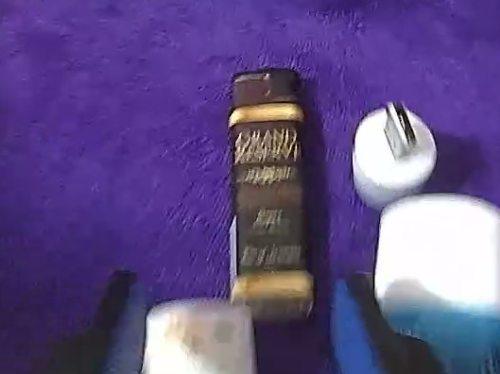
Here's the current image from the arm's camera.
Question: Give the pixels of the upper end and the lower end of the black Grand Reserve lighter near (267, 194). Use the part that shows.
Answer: (260, 69) and (274, 319)

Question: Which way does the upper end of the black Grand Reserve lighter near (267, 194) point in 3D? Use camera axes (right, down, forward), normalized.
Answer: x=-0.04, y=-0.91, z=0.41

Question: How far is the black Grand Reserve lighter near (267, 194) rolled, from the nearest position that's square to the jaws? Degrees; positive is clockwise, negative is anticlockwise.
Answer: -2

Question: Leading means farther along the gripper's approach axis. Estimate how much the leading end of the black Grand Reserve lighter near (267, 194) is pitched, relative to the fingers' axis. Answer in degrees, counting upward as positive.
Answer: 46

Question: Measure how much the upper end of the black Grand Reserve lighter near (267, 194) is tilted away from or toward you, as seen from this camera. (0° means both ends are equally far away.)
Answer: away by 25°

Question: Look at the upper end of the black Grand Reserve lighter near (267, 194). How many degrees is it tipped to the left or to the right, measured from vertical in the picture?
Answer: left by 3°

